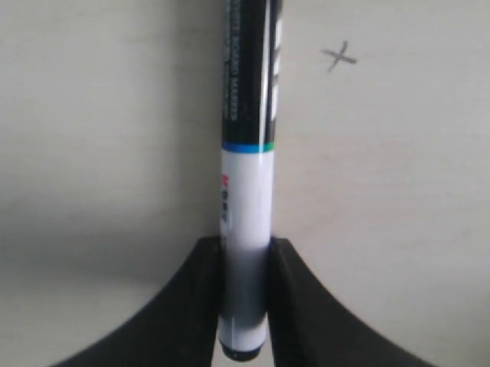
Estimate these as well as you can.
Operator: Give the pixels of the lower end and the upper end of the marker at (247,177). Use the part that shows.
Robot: (244,360) and (250,0)
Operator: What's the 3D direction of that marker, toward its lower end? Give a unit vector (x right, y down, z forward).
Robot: x=-0.01, y=0.96, z=0.29
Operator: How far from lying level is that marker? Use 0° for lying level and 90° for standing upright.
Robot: 3°
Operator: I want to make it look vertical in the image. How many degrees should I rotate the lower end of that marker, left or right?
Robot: Turn it 1° right
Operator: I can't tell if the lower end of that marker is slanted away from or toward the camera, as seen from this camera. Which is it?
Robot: Away
